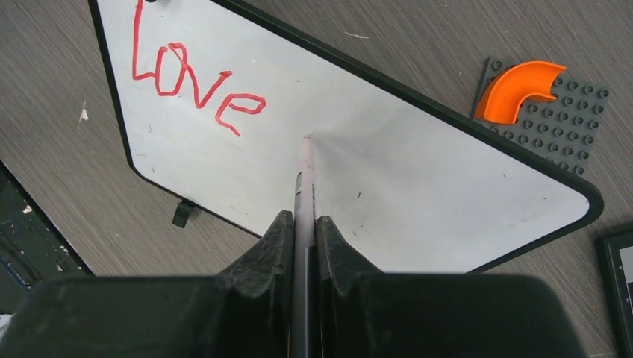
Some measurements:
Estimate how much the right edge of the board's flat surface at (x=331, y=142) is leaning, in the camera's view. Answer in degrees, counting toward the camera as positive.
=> 19
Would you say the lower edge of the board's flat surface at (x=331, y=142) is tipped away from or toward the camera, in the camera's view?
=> Away from the camera.
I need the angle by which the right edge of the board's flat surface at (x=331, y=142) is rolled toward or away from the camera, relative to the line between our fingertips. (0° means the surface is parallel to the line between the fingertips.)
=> Toward the camera by 17°.
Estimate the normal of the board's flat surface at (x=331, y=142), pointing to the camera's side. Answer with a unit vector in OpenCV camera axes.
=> x=-0.28, y=0.69, z=-0.66
